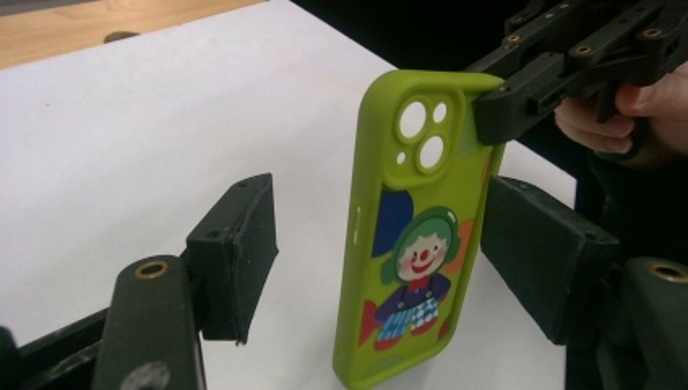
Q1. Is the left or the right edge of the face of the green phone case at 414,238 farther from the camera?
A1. The right edge.

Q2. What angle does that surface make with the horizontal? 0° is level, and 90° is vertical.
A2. 62 degrees.

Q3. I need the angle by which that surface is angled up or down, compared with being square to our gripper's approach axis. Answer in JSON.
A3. {"direction": "down", "degrees": 10}

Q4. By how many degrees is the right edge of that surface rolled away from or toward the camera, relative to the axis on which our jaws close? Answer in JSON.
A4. {"direction": "away", "degrees": 31}

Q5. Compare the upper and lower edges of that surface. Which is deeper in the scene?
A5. The lower edge.

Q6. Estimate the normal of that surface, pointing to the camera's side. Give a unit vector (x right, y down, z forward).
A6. x=0.51, y=0.40, z=-0.76

